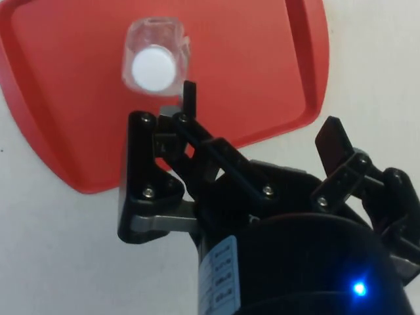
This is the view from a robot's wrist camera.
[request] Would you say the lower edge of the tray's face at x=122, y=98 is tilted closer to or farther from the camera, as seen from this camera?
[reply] Farther
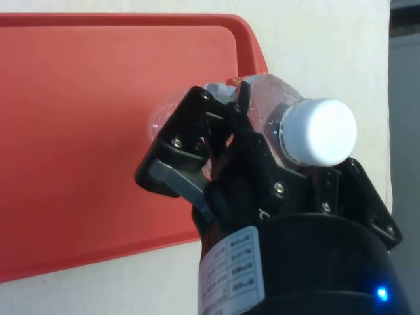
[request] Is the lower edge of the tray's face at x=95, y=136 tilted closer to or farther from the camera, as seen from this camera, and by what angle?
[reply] 4° farther
